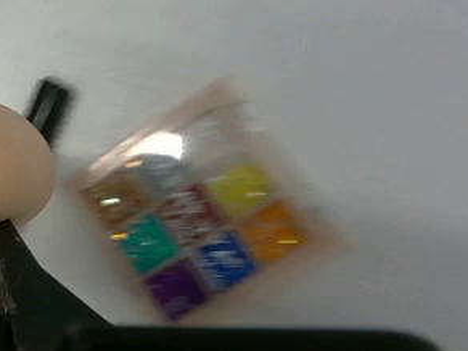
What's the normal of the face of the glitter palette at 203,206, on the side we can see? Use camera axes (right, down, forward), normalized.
x=0.14, y=-0.04, z=-0.99

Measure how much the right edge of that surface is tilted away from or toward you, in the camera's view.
away by 6 deg

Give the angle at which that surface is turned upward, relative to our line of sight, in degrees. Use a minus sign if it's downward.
0

